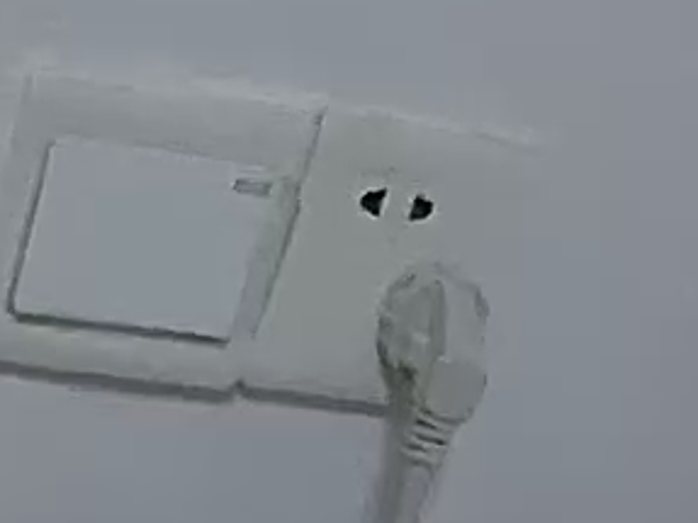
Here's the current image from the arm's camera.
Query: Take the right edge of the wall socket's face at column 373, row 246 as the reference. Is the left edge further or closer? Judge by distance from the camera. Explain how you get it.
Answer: Normal (right, down, forward): [0.42, 0.41, -0.81]
Result: closer
